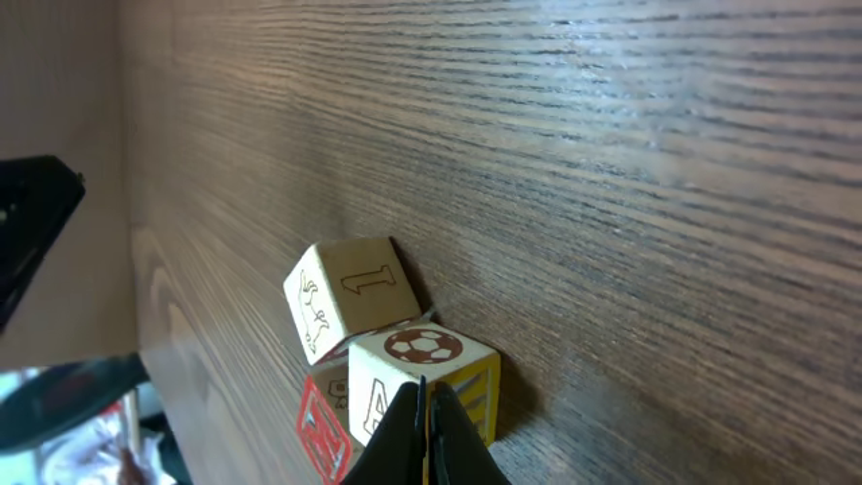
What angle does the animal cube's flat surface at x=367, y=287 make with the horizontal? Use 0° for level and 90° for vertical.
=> 85°
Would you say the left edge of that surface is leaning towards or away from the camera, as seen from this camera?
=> towards the camera
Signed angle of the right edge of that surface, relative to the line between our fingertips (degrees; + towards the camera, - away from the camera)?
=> -27
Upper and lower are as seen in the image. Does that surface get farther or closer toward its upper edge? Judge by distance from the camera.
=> farther
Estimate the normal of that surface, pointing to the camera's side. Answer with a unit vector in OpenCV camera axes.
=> x=0.47, y=-0.49, z=-0.74
